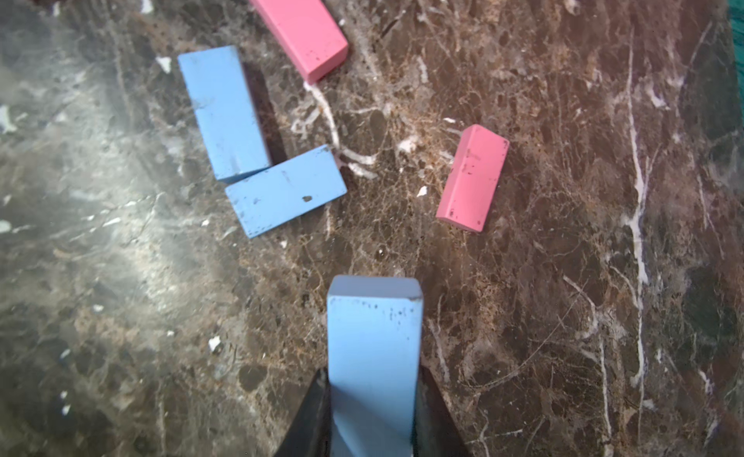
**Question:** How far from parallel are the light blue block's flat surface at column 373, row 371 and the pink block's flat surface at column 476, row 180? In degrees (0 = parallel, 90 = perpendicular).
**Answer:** 18 deg

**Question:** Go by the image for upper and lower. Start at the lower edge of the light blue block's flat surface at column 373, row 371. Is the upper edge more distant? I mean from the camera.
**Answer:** no

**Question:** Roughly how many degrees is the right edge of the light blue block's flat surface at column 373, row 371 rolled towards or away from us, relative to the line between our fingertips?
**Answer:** towards by 2 deg

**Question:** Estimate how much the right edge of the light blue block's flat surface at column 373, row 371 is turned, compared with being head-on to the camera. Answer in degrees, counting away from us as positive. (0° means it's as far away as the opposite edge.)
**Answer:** -2

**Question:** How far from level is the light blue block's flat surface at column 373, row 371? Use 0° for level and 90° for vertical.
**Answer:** 19 deg

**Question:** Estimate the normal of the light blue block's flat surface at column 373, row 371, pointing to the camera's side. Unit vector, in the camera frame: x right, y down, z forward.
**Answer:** (-0.03, 0.25, -0.97)

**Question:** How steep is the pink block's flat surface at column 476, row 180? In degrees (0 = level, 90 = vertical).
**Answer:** 1 deg

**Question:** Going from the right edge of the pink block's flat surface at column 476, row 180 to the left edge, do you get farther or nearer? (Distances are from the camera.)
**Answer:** nearer

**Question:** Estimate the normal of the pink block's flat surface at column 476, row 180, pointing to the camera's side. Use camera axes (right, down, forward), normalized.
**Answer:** (0.21, 0.04, -0.98)

